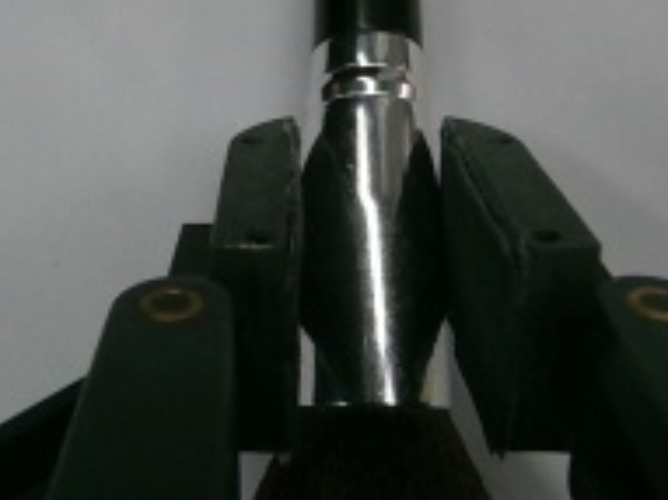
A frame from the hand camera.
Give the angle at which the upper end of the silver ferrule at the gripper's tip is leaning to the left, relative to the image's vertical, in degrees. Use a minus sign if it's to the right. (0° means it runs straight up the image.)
0
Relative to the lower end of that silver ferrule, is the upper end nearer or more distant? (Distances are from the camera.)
more distant
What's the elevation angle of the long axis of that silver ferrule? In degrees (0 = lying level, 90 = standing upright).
0 degrees
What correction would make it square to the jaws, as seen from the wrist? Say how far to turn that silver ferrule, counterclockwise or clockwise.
turn it counterclockwise by 2 degrees
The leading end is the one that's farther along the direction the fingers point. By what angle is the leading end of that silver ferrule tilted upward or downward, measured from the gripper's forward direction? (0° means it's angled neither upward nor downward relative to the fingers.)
upward by 51 degrees
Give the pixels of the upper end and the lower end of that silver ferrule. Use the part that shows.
x=370, y=33 and x=373, y=404
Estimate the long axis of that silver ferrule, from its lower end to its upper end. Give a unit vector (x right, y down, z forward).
x=0.01, y=-0.98, z=0.22
